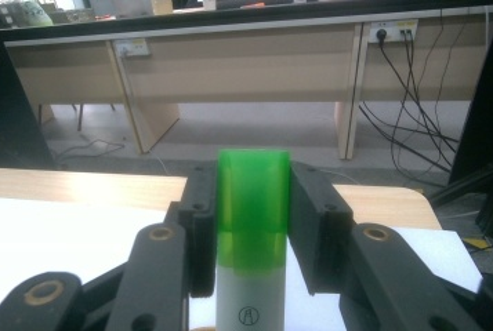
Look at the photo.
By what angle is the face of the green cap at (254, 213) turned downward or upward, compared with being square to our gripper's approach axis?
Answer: 11 degrees up
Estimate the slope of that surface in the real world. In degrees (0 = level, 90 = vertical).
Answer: 64 degrees
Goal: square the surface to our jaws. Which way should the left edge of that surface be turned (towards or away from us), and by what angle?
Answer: turn it 1 degree towards us
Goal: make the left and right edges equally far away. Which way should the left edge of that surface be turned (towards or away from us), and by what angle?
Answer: turn it 5 degrees away from us
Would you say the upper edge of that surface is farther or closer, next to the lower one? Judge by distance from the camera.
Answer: closer
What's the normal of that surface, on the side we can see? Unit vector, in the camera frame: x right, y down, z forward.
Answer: x=0.06, y=0.10, z=-0.99
